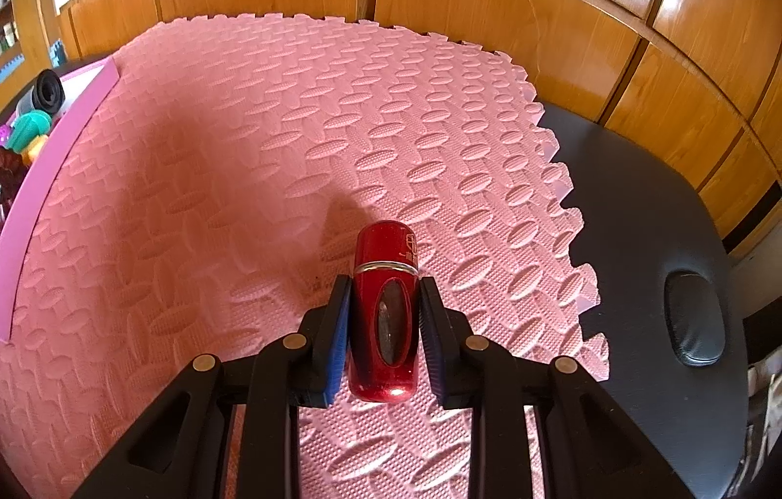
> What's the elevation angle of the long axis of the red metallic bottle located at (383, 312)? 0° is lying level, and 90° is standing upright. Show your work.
Ends: upper (383, 220); lower (382, 402)
Axis, lower to upper (right, down, forward): [-0.01, -0.91, 0.41]
Up: [0.15, -0.48, -0.86]
Result: 5°
